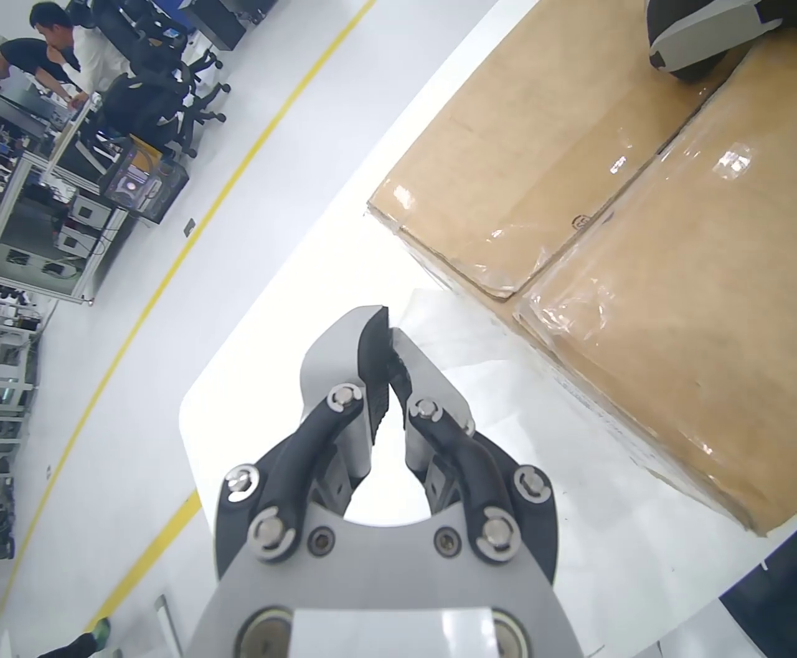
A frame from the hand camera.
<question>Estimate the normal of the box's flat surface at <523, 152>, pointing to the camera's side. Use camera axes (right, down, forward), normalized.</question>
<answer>[-0.39, -0.19, -0.90]</answer>
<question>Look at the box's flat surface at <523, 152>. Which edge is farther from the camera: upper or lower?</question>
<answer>upper</answer>
